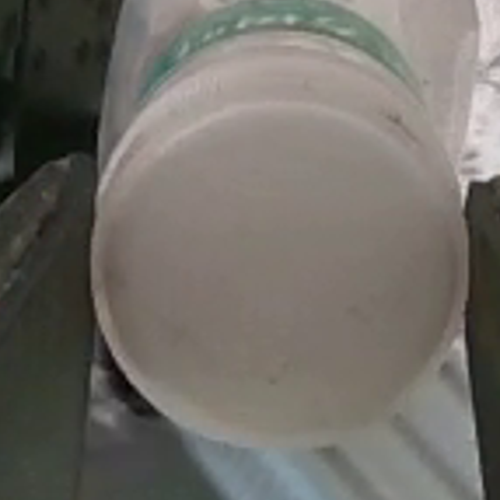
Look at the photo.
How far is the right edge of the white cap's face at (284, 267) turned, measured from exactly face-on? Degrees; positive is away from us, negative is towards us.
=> 2
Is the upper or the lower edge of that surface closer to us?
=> the upper edge
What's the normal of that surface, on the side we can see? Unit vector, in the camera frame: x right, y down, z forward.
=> x=0.00, y=0.39, z=-0.92
